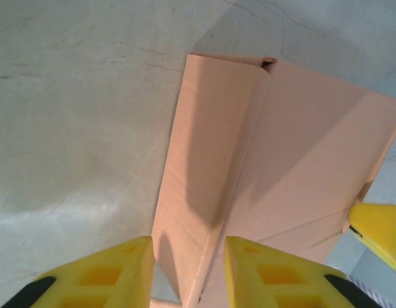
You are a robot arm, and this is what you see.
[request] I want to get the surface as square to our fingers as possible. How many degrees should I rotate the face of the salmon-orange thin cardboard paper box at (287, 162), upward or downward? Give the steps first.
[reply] Normal (right, down, forward): (0.59, 0.39, -0.71)
Fingers: (-0.04, -0.44, 0.90)
Result: Turn it 3 degrees up
